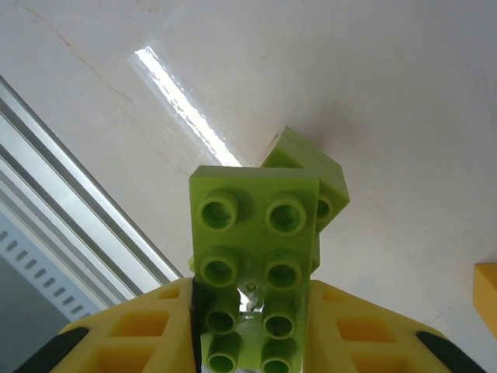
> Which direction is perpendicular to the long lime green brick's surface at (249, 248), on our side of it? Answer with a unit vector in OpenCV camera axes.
[-0.08, 0.31, -0.95]
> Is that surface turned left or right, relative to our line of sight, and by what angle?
5° left
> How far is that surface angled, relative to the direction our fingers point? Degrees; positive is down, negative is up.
-9
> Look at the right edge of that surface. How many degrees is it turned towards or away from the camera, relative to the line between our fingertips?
4° towards the camera
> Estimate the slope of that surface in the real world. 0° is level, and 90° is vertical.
8°
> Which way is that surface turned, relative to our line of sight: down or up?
down
